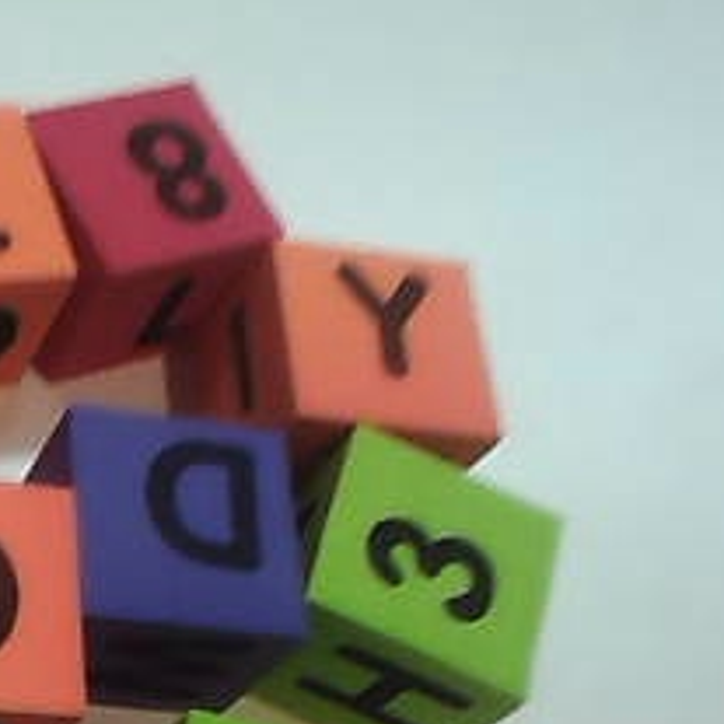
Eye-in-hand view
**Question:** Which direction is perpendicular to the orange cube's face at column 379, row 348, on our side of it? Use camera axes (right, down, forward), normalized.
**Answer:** [0.44, -0.53, -0.72]

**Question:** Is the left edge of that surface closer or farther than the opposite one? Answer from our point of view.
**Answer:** closer

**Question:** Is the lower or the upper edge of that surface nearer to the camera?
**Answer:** lower

